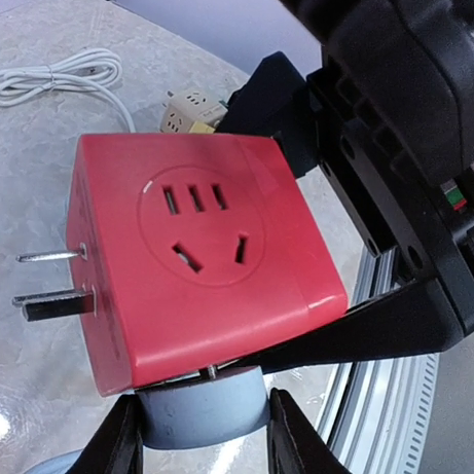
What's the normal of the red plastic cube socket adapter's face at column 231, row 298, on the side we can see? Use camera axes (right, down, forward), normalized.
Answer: [0.41, -0.43, -0.80]
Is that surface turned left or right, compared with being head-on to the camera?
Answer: Right
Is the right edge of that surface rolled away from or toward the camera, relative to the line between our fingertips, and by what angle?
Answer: Away from the camera by 19°
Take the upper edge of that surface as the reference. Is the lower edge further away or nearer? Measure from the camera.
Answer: Nearer
